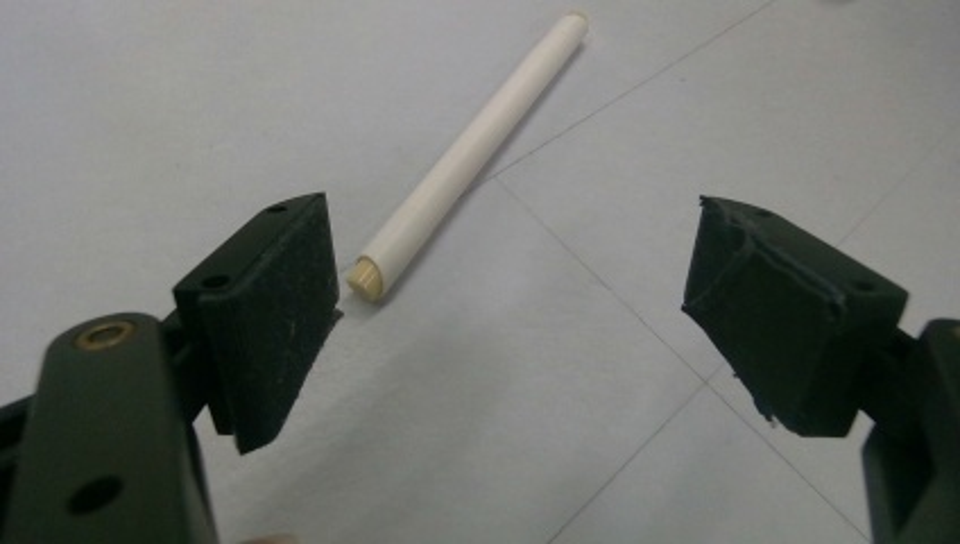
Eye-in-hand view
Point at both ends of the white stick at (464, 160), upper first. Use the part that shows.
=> (583, 14) and (357, 292)
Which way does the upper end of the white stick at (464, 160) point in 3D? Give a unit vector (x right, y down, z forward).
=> x=0.51, y=-0.74, z=0.44
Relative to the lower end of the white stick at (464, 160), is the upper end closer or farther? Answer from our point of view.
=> Farther
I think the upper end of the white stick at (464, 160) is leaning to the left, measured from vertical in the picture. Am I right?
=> No
